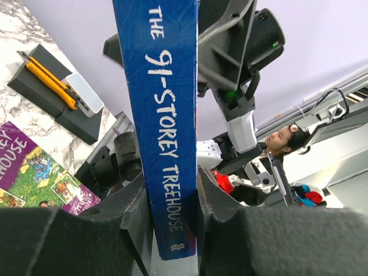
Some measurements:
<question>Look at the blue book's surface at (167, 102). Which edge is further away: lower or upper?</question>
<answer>the lower edge</answer>
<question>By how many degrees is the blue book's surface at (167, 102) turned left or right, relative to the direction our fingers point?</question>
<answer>6 degrees right</answer>
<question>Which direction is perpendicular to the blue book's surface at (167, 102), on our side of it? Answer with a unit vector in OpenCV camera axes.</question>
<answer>[0.10, 0.52, -0.85]</answer>
